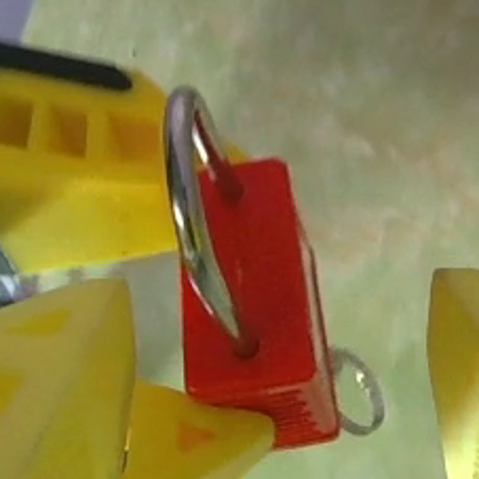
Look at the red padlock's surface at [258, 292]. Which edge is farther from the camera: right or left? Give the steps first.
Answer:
Normal (right, down, forward): x=-0.17, y=-0.36, z=-0.92
Result: the left edge
